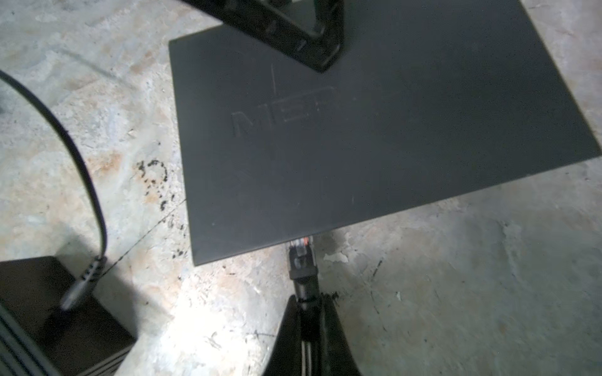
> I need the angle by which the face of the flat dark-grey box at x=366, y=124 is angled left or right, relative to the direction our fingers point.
6° left.
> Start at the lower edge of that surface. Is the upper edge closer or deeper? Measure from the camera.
Deeper.
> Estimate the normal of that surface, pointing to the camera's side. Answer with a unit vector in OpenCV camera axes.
(-0.11, -0.20, -0.97)
